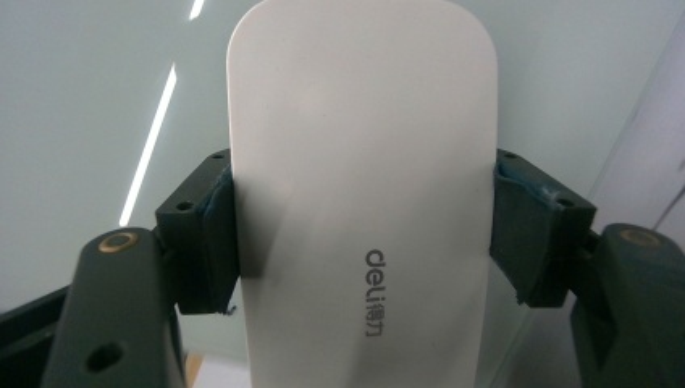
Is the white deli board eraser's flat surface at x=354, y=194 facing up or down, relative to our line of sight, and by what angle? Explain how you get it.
Normal (right, down, forward): x=0.06, y=0.12, z=-0.99
Result: 7 degrees down
